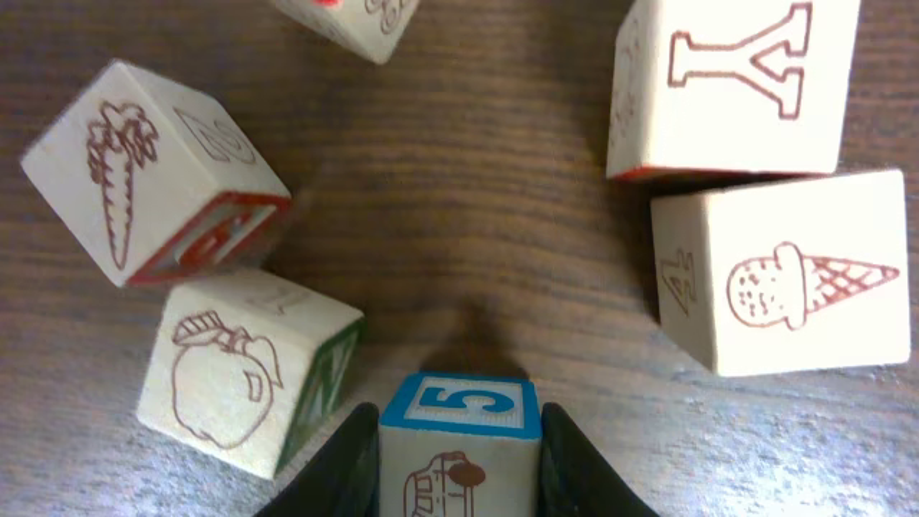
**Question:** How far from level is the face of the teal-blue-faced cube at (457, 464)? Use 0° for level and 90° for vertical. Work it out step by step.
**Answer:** Normal (right, down, forward): (-0.12, 0.11, -0.99)
Up: (-0.11, 0.09, -0.99)
Result: 1 degree

